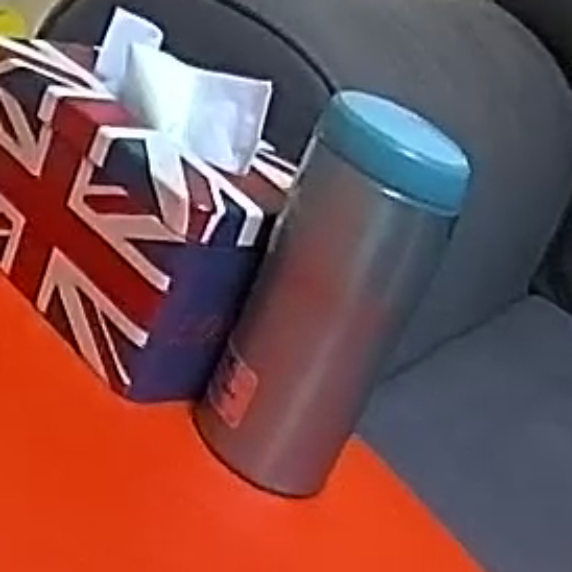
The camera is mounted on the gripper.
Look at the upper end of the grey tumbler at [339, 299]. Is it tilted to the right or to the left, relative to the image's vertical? right
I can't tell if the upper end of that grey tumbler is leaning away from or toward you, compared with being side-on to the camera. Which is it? toward
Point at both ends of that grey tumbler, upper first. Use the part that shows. [416, 114] and [250, 480]
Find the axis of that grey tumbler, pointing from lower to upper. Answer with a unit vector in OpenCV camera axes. [0.41, -0.84, -0.36]
